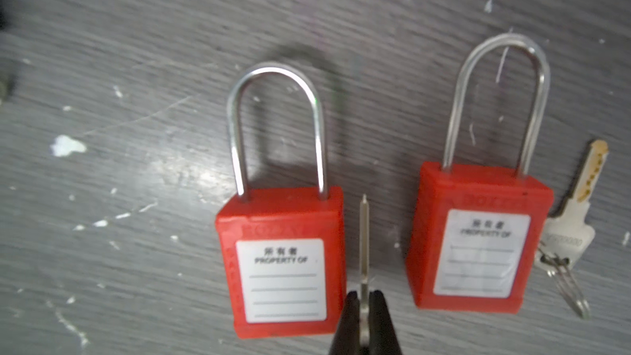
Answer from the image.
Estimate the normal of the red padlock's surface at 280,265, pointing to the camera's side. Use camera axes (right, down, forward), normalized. x=-0.10, y=0.36, z=-0.93
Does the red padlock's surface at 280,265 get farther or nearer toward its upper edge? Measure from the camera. Nearer.
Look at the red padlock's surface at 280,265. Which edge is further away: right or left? The left edge.
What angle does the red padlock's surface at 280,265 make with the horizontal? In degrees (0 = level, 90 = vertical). 2 degrees.
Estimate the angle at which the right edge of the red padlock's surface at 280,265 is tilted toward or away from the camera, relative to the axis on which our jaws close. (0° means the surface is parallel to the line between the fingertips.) Away from the camera by 3 degrees.
